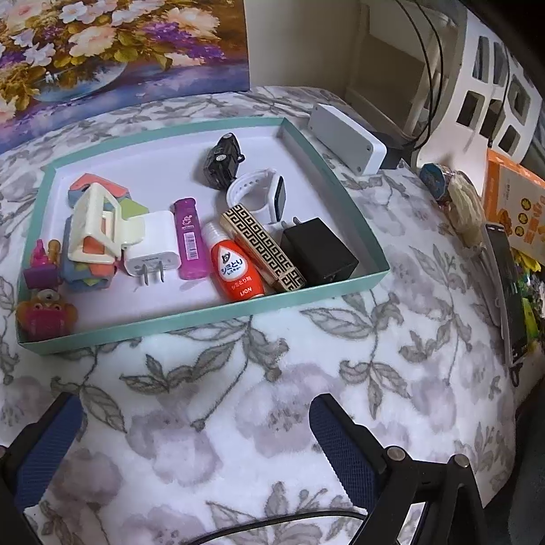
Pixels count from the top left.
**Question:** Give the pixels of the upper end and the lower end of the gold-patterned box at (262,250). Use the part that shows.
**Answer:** (227,209) and (295,293)

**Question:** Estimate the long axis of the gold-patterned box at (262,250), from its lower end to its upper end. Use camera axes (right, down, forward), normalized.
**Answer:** (-0.61, -0.79, 0.08)

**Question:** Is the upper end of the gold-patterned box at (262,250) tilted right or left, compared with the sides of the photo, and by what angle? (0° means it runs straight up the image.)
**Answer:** Left by 39 degrees

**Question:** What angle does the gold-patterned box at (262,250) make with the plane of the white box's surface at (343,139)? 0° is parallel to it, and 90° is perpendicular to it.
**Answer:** 18 degrees

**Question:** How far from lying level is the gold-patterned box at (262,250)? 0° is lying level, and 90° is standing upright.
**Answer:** 14 degrees

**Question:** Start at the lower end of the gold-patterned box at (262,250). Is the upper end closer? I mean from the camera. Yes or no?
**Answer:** No

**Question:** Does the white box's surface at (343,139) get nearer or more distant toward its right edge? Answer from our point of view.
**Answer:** Nearer

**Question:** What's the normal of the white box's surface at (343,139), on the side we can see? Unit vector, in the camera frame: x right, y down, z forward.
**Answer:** (-0.86, 0.23, -0.46)

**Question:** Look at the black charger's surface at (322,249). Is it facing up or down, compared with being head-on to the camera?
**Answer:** Up

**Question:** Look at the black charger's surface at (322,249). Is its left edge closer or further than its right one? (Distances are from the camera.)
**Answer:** Closer

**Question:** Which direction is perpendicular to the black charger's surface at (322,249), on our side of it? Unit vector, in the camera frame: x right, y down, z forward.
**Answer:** (0.11, -0.59, -0.80)

